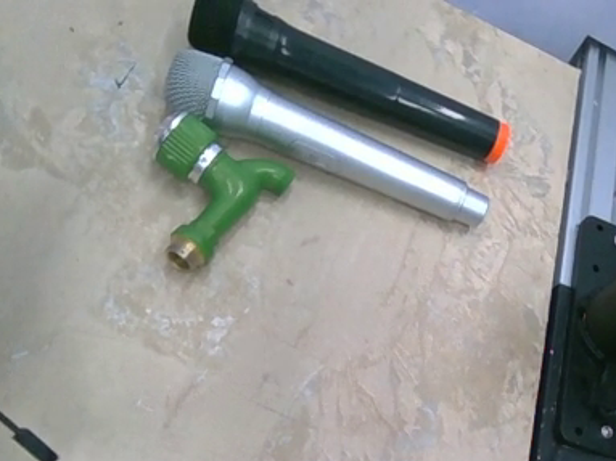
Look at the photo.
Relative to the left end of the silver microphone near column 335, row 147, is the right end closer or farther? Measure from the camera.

farther

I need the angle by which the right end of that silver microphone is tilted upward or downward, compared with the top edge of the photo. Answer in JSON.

{"direction": "down", "degrees": 24}

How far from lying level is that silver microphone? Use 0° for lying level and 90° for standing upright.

5°

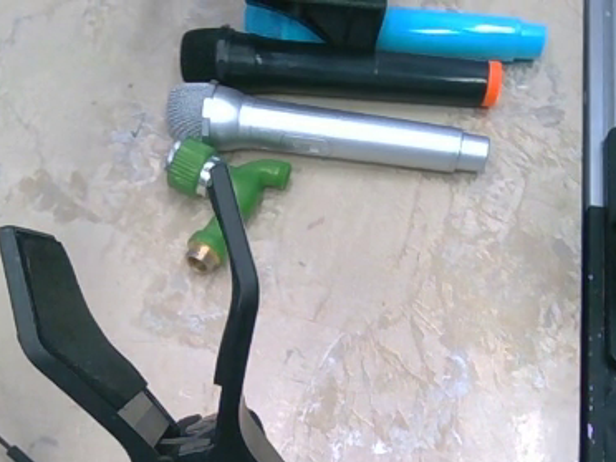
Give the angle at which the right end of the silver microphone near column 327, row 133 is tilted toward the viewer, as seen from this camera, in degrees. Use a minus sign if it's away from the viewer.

0

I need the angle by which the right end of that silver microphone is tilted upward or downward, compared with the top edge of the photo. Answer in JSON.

{"direction": "down", "degrees": 9}

